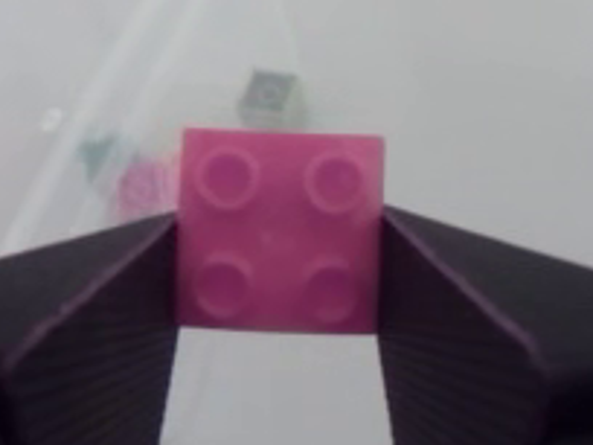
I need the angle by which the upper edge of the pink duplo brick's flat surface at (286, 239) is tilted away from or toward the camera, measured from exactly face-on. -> 5 deg toward
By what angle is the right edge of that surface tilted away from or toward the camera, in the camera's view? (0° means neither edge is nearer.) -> 1 deg toward
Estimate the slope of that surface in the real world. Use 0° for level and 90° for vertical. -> 34 deg
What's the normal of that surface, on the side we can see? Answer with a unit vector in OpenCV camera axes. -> [0.00, 0.06, -1.00]
